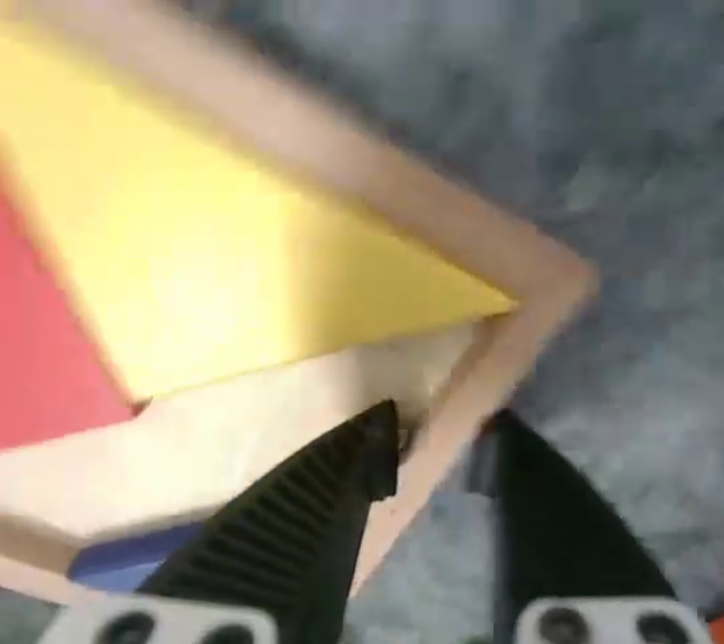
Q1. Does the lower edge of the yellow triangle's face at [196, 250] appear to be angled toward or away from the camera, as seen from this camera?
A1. Away.

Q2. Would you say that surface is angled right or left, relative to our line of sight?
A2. Left.

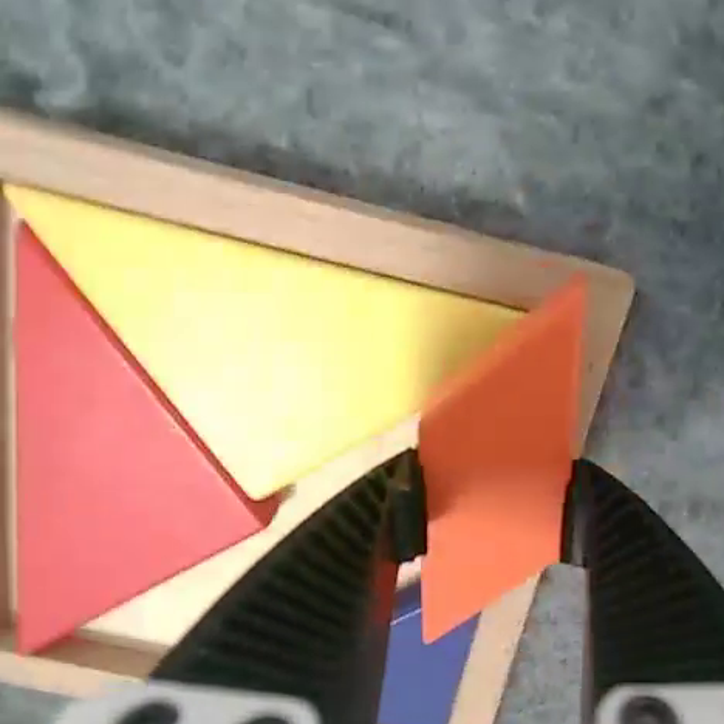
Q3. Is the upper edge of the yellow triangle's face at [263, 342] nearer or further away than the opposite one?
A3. Nearer.

